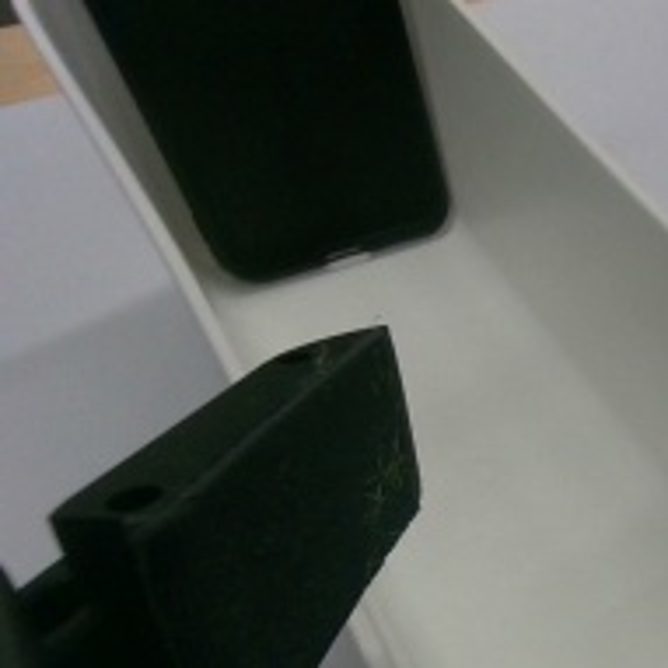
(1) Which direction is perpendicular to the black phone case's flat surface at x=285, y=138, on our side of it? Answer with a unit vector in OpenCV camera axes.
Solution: (0.22, 0.51, -0.83)
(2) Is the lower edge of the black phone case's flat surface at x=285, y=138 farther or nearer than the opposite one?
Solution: farther
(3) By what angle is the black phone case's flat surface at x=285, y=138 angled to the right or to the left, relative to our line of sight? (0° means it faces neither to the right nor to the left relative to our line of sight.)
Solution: right by 10 degrees
